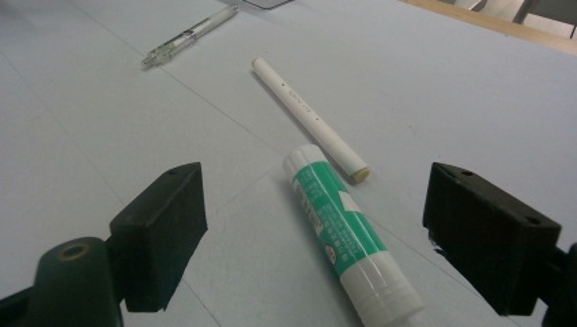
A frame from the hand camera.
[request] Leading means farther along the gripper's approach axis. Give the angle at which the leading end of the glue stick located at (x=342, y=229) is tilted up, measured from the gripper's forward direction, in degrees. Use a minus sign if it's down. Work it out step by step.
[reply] Ends: upper (x=298, y=147); lower (x=395, y=325)
Axis, lower to upper (right, down, forward): (-0.37, -0.73, 0.57)
Fingers: (-0.01, -0.31, 0.95)
Result: 34
